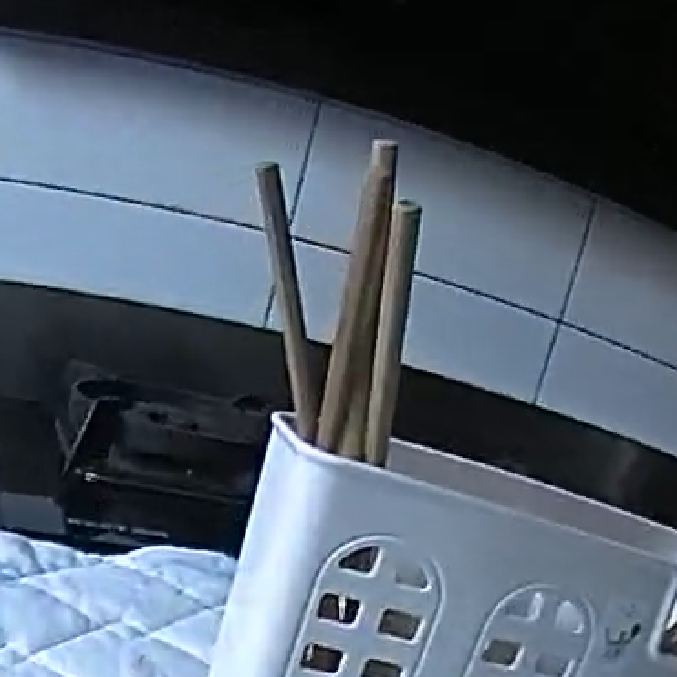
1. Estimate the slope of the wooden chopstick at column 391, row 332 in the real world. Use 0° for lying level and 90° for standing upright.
66°
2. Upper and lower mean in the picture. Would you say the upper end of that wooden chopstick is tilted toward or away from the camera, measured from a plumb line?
toward
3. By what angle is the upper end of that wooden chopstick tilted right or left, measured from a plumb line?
left by 8°
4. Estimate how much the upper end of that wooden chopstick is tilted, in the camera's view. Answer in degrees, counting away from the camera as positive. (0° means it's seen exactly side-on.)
-27
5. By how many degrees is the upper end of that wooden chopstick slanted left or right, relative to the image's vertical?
right by 7°
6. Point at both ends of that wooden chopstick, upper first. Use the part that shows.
column 406, row 200 and column 373, row 464
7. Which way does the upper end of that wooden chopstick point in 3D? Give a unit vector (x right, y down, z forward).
[0.10, -0.89, -0.45]
